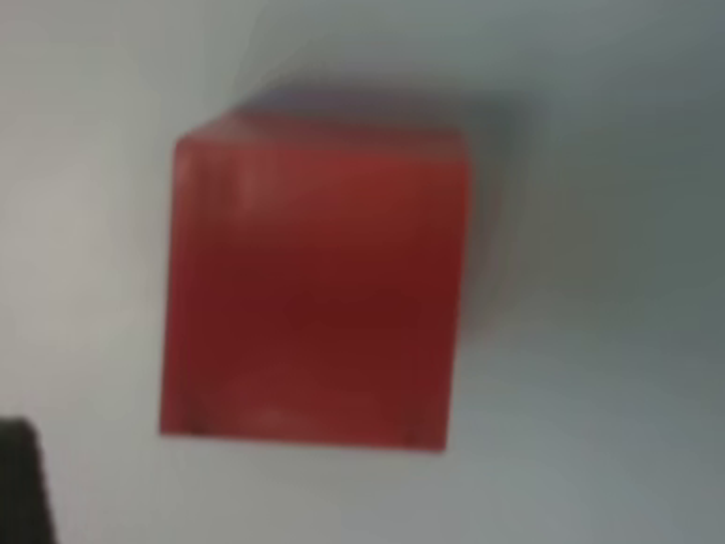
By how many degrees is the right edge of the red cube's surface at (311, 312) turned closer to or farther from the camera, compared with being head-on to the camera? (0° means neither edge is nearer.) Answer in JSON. {"direction": "closer", "degrees": 3}
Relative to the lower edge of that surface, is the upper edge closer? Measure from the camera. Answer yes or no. yes
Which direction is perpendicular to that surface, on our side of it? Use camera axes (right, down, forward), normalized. (-0.01, 0.18, -0.98)
